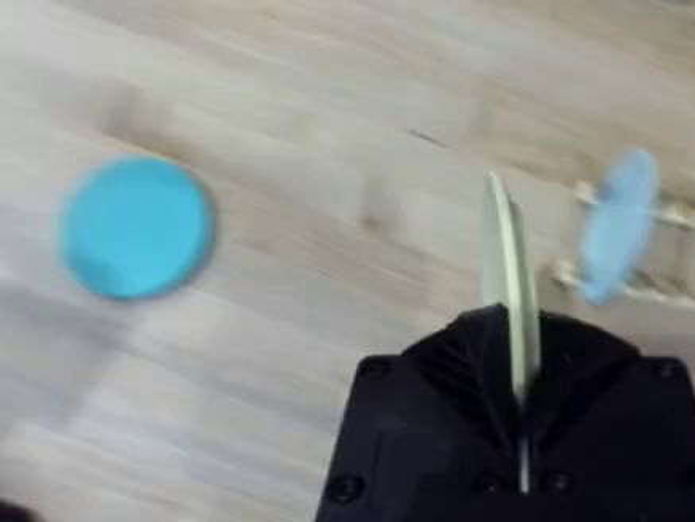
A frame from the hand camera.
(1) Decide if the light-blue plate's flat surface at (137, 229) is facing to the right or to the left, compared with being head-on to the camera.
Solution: Left
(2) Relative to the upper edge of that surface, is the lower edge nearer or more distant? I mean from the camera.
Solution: Nearer
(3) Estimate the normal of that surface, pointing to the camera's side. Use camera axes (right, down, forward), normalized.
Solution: x=-0.27, y=-0.17, z=-0.95
